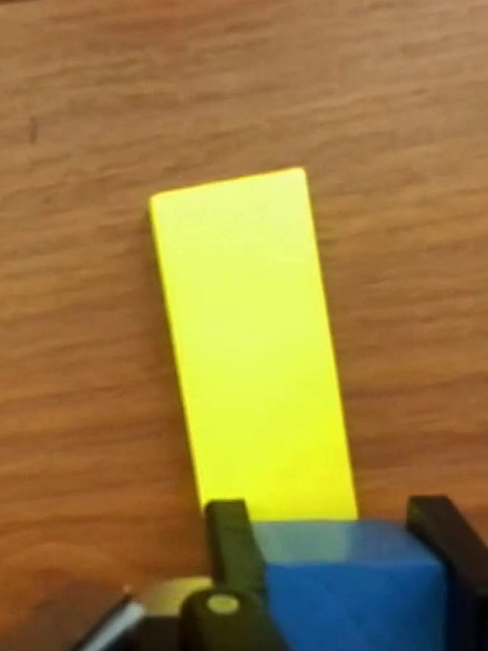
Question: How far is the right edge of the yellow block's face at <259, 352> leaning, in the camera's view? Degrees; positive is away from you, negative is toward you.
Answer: 4

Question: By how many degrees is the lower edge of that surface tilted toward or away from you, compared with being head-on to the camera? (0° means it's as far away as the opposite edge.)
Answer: 1 deg toward me

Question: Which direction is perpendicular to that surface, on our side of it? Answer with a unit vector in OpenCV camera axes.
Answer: [0.05, -0.05, -1.00]

